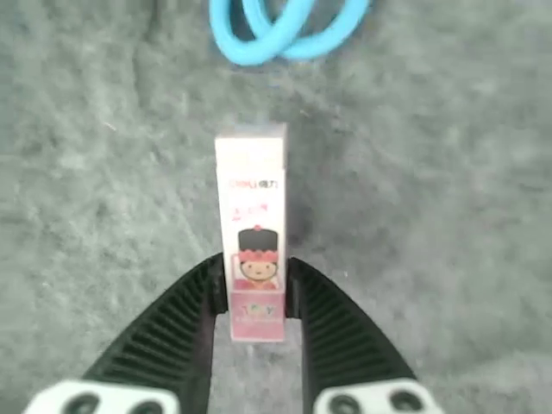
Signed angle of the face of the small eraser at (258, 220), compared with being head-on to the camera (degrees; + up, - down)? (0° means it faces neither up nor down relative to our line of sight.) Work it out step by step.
Normal (right, down, forward): [0.00, 0.47, -0.88]
Result: -30
